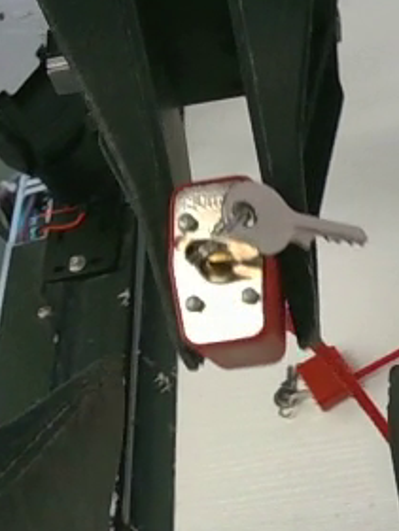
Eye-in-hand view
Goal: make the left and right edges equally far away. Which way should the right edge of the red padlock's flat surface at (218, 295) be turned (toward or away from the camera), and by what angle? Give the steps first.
Normal (right, down, forward): (-0.15, 0.06, -0.99)
Result: turn it away from the camera by 7 deg

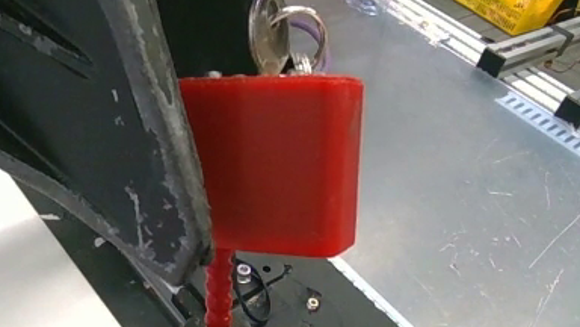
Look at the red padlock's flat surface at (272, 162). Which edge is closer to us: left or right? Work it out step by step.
Normal (right, down, forward): (-0.27, 0.09, -0.96)
Result: the right edge

